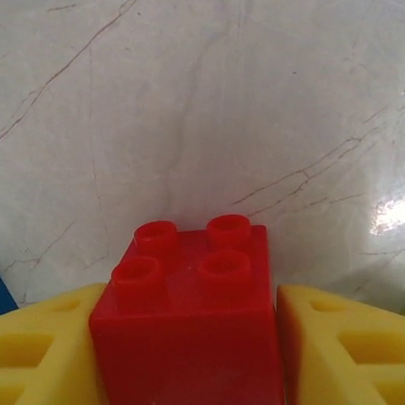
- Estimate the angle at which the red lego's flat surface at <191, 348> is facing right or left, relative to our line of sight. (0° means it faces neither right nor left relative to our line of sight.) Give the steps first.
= Normal (right, down, forward): (-0.07, 0.43, -0.90)
Result: left by 7°
